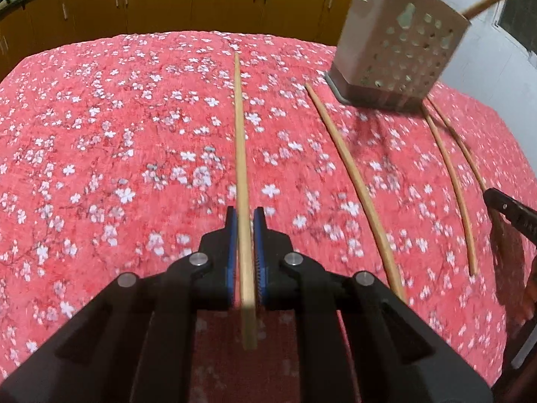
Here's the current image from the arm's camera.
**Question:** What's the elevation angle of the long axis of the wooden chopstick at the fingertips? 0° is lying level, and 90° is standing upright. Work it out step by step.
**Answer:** Ends: lower <251, 349>; upper <236, 52>
Axis, upper to lower (right, down, forward): (0.11, 0.86, -0.51)
Up: (0.18, -0.46, -0.87)
Result: 3 degrees

